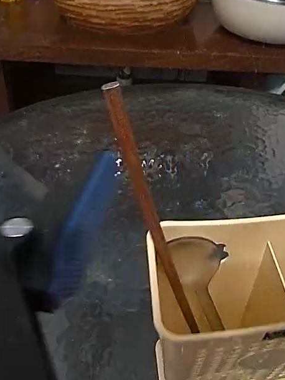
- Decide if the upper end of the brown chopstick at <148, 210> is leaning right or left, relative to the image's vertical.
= Left.
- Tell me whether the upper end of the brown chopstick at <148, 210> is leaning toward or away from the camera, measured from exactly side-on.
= Toward the camera.
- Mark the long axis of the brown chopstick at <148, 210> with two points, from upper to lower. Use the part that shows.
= <109, 82> and <195, 333>
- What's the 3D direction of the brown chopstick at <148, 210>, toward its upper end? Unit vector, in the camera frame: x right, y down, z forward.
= [-0.25, -0.81, -0.54]
